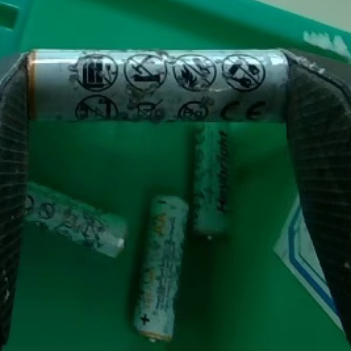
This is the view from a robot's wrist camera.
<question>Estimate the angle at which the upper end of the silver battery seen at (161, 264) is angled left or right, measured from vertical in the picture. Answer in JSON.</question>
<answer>{"direction": "right", "degrees": 7}</answer>
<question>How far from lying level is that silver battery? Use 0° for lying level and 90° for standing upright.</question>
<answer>4°</answer>
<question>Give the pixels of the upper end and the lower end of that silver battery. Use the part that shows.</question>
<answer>(169, 196) and (153, 340)</answer>
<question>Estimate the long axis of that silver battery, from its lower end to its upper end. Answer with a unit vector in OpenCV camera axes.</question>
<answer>(0.13, -0.96, 0.23)</answer>
